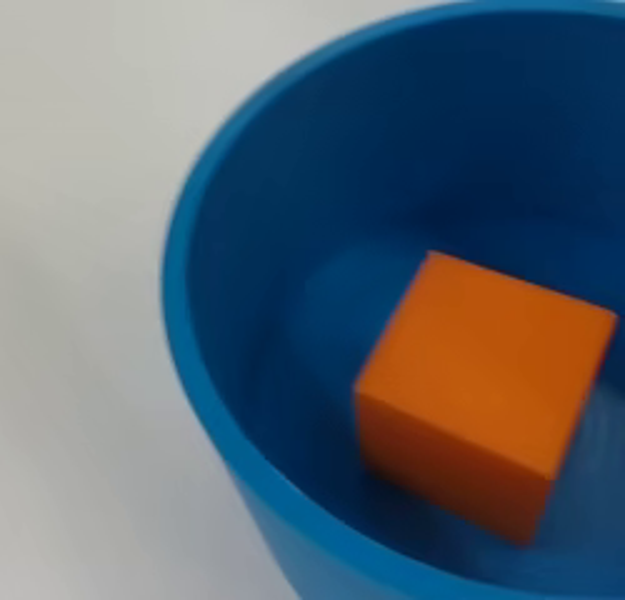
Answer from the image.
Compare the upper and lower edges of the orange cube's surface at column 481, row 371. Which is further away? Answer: Upper.
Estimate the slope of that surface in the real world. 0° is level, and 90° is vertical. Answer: 1°.
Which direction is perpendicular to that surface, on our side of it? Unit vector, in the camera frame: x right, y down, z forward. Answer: [-0.09, -0.57, -0.82]
